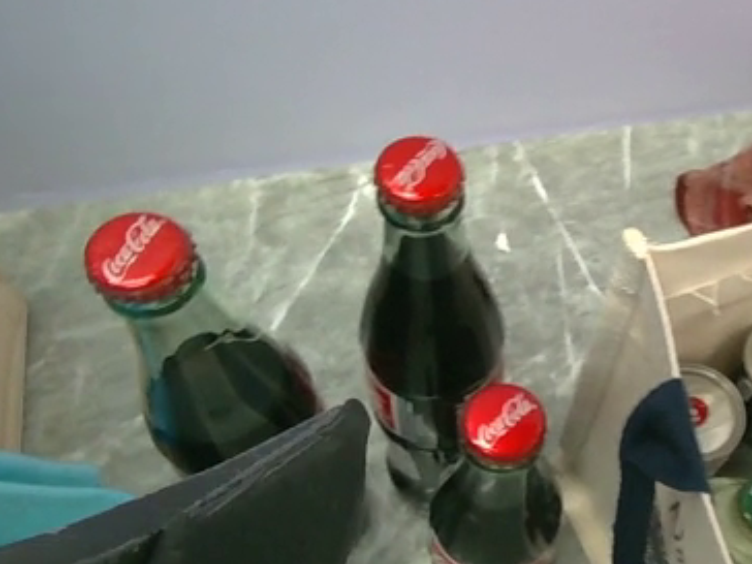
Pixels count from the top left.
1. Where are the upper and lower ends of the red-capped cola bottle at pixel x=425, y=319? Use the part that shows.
x=426, y=137 and x=425, y=501
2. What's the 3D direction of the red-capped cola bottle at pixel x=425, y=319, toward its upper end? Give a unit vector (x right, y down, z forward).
[-0.04, -0.65, -0.76]
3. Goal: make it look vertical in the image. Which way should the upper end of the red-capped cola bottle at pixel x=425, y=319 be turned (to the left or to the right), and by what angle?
0 degrees
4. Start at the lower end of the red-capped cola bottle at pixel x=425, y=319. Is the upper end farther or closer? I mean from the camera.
closer
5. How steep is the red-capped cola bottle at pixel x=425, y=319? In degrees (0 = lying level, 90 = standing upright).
81 degrees
